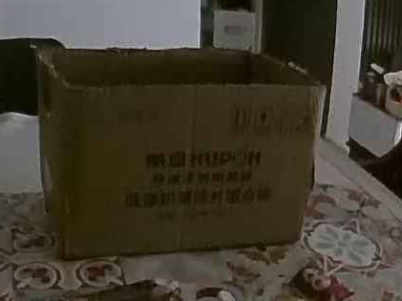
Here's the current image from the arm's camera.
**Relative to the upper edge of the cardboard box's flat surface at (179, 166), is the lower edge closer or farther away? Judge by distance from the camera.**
farther away

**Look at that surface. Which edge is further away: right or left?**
right

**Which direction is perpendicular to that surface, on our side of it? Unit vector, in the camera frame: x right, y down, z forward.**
(0.35, 0.38, -0.86)

